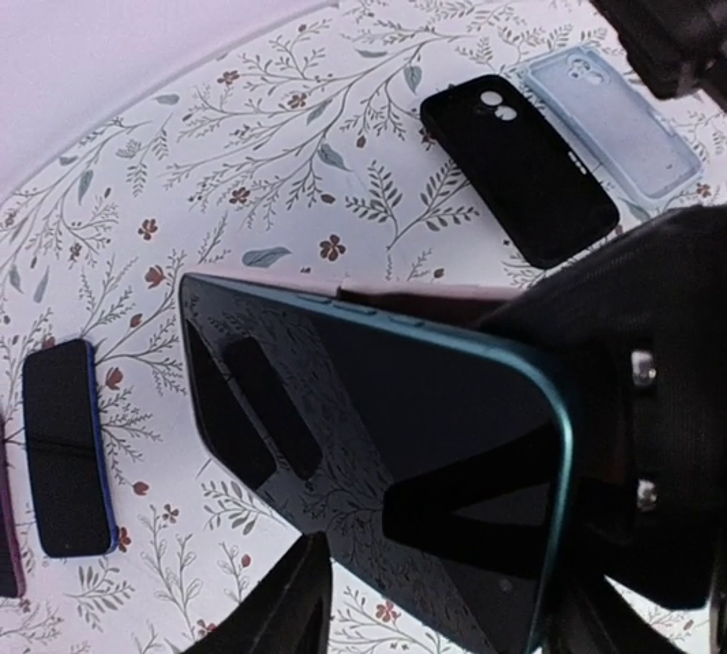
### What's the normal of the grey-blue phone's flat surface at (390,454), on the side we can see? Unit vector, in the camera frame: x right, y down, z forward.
x=-0.74, y=0.20, z=-0.65

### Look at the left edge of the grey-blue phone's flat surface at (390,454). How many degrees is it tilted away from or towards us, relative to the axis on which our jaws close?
39 degrees away

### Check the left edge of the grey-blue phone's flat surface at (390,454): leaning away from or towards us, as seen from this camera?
away

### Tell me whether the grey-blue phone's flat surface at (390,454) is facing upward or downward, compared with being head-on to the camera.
down

